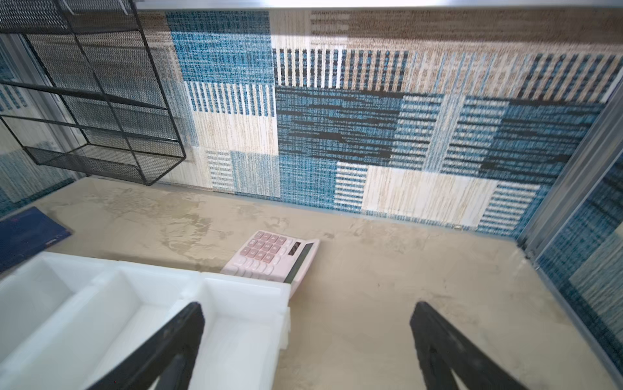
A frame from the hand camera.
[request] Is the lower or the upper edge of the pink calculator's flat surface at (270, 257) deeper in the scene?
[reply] The upper edge.
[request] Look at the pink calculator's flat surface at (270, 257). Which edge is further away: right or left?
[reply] The left edge.
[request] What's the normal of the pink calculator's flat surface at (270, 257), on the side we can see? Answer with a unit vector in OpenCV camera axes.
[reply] [-0.11, -0.85, -0.52]
